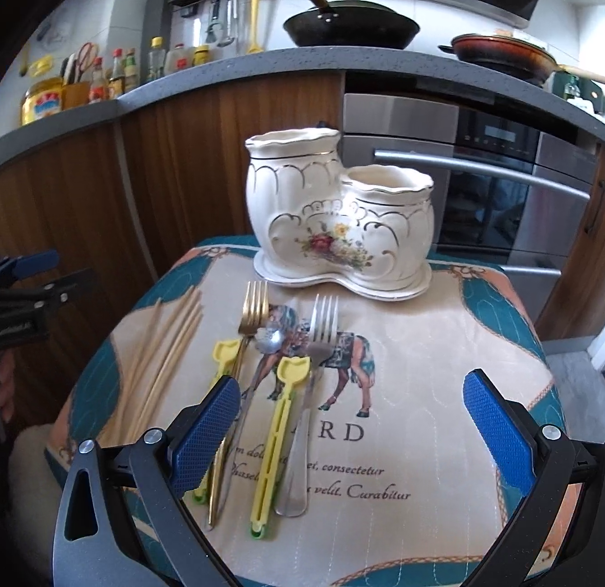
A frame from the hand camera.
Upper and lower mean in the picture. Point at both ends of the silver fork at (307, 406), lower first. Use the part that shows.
(287, 516) and (330, 295)
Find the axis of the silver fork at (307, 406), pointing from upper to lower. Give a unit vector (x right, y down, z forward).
(-0.21, 0.61, -0.76)
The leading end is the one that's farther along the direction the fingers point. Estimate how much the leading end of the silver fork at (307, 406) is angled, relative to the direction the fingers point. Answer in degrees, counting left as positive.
-5
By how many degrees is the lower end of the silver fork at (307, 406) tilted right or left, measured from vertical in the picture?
11 degrees left
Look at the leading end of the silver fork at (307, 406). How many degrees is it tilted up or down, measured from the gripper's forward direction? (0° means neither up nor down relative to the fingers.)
24 degrees up
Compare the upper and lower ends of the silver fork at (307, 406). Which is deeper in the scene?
Upper
